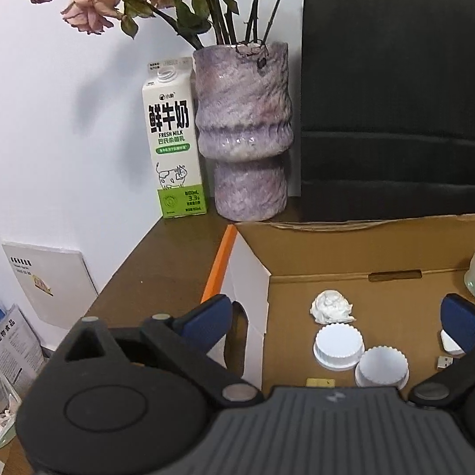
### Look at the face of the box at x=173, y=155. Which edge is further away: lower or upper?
Lower.

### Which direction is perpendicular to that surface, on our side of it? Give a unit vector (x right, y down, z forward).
[-0.01, 0.50, -0.87]

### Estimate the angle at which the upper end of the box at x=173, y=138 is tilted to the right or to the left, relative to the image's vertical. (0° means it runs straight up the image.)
7° left.

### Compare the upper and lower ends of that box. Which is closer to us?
Upper.

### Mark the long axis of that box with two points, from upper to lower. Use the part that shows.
x=166, y=59 and x=185, y=216

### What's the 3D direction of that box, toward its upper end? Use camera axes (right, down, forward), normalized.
[-0.13, -0.87, -0.48]

